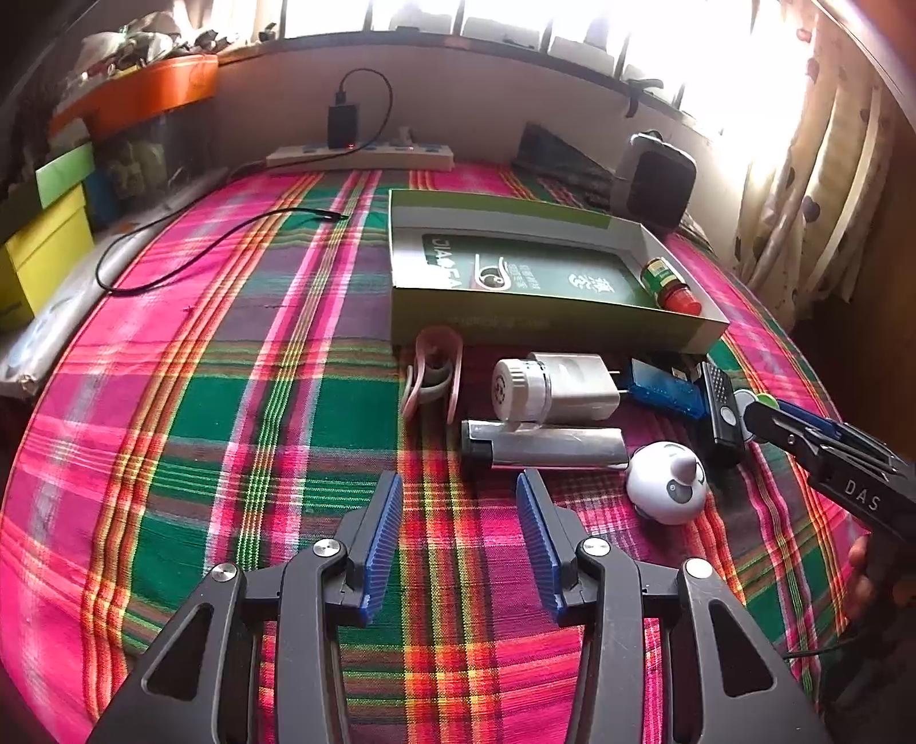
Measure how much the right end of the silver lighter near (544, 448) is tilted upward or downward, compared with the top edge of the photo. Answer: downward by 1°
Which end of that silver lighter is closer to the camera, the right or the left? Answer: the left end
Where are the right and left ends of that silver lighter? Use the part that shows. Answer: (629, 448) and (460, 445)
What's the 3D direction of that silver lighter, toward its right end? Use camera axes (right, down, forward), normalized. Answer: [0.98, 0.08, 0.16]
